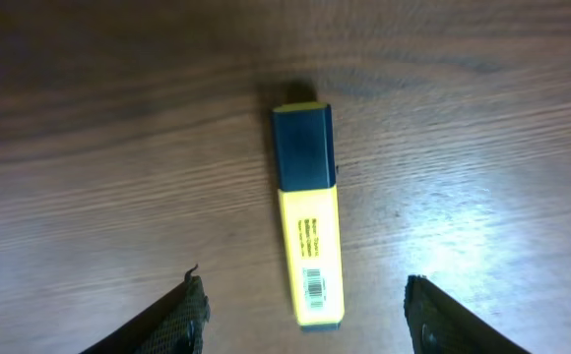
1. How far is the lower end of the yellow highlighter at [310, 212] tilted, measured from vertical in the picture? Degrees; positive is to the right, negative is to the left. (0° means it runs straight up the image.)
5
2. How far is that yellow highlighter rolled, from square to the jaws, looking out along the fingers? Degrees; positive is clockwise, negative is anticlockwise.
-5
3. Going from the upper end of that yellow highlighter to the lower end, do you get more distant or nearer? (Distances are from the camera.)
More distant.
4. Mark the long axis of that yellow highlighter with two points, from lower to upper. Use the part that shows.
[321, 330] and [299, 103]
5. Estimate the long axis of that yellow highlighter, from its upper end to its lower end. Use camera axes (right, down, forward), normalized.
x=0.11, y=0.92, z=0.38
